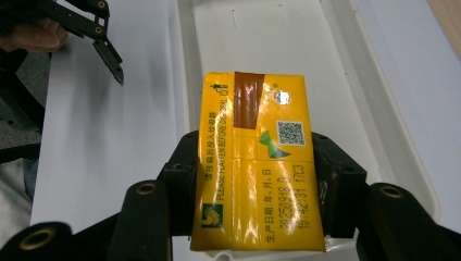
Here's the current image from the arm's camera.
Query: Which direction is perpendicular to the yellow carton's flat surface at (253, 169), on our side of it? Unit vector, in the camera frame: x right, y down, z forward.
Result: x=0.03, y=-0.35, z=-0.94
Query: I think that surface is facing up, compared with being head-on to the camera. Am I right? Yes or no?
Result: yes
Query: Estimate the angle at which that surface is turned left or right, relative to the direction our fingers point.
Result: right by 2 degrees
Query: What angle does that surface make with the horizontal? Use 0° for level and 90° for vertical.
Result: 3 degrees
